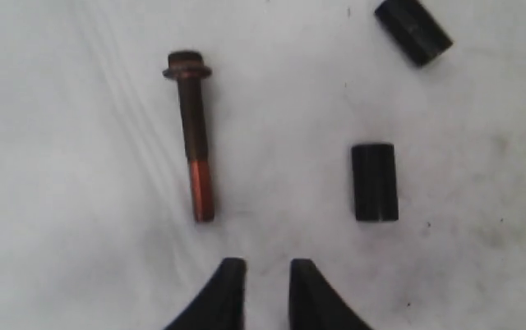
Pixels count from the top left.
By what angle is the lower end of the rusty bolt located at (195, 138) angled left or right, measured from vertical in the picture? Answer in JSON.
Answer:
{"direction": "right", "degrees": 7}
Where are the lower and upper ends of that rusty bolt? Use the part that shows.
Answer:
(205, 222) and (184, 50)
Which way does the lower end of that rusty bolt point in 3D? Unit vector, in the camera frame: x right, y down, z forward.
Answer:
x=0.12, y=0.99, z=-0.02
